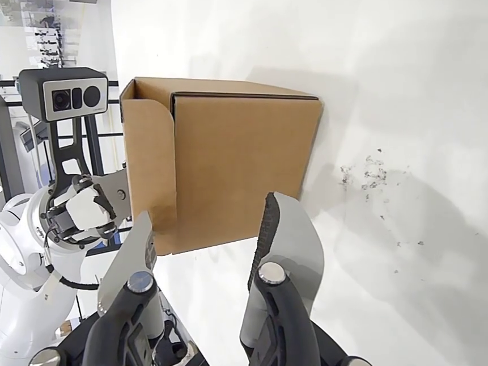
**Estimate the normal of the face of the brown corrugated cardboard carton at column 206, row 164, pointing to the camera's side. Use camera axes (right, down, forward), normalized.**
[0.43, 0.43, -0.79]

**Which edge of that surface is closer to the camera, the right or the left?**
the left edge

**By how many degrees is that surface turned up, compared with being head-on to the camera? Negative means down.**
-23

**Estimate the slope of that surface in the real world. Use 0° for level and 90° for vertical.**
83°

